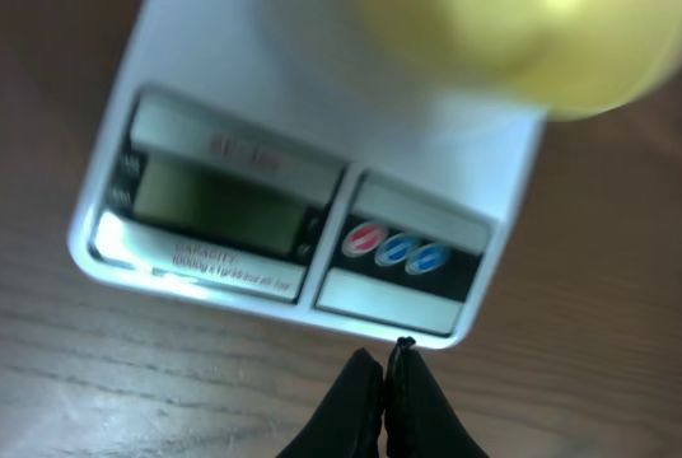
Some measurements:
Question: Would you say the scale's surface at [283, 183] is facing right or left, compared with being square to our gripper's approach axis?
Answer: right

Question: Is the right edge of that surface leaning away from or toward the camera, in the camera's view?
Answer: away

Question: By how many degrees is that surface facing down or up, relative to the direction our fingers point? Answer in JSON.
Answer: {"direction": "up", "degrees": 14}

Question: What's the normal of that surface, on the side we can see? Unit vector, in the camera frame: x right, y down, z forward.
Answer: [0.28, 0.20, -0.94]

